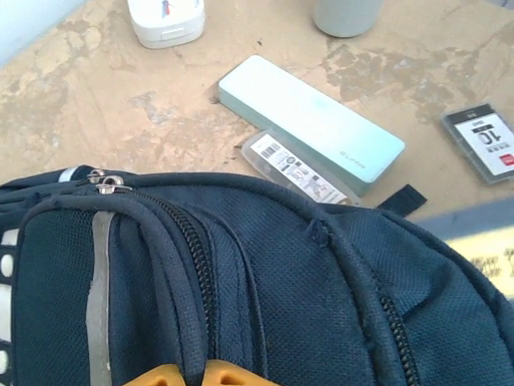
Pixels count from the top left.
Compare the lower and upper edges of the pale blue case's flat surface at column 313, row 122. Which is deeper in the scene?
upper

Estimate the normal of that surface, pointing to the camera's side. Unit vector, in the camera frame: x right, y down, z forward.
x=0.05, y=-0.51, z=-0.86

